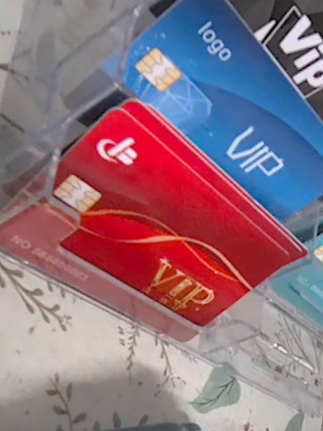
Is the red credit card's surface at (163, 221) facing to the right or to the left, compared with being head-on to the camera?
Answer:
Right.
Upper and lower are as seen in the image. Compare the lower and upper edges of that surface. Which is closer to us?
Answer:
Upper.
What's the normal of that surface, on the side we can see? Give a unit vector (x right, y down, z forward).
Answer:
[0.20, 0.67, -0.72]
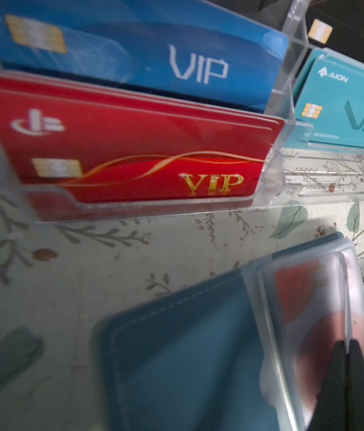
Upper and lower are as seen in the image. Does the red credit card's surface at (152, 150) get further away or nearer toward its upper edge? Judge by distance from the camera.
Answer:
Nearer.
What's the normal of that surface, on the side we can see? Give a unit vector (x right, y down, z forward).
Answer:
[0.14, 0.78, -0.61]
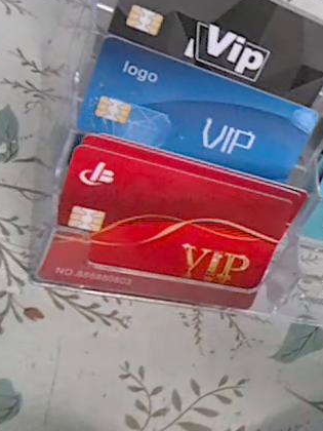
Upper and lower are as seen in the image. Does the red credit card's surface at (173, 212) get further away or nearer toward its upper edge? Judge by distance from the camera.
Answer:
Nearer.
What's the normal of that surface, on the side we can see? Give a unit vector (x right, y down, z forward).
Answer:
[0.17, 0.51, -0.85]
